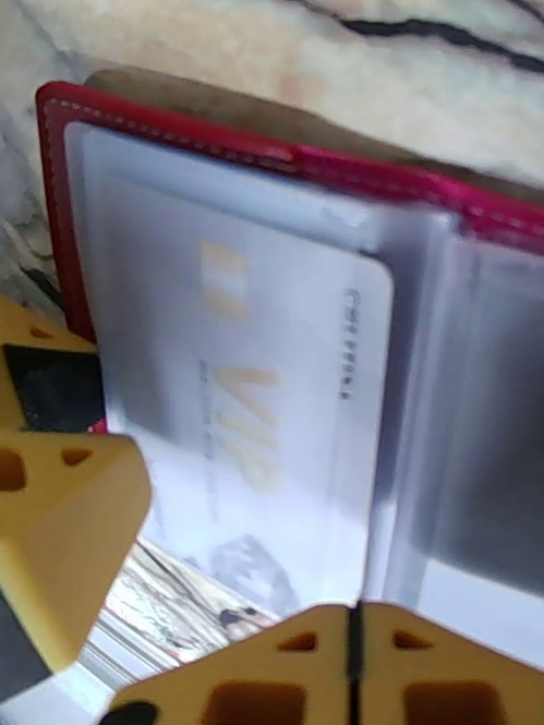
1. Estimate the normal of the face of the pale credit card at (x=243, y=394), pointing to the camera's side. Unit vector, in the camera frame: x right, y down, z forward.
(-0.57, 0.45, -0.69)
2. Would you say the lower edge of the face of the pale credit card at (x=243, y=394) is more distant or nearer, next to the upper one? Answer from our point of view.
More distant
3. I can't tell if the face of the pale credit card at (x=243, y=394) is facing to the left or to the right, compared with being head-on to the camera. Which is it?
Left
